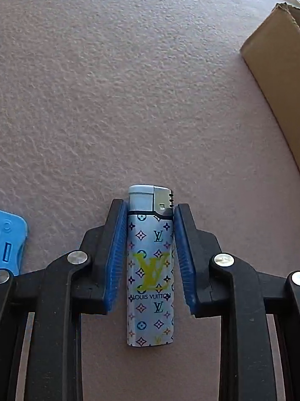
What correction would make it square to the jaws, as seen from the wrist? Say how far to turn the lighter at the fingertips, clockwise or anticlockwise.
0 degrees
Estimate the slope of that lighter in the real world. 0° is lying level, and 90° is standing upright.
6 degrees
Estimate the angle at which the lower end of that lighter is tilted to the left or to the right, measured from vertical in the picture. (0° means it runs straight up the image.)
0 degrees
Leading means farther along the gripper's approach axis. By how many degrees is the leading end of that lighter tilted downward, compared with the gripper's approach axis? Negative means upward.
-55
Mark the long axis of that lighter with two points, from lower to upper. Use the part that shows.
[150, 347] and [151, 184]
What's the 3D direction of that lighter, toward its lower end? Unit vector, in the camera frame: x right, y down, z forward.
x=0.00, y=0.99, z=-0.11
